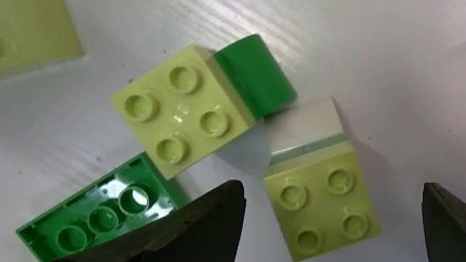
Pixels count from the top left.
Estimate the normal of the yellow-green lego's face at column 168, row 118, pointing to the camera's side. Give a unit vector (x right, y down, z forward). x=-0.15, y=0.12, z=-0.98
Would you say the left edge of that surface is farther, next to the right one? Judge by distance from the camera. yes
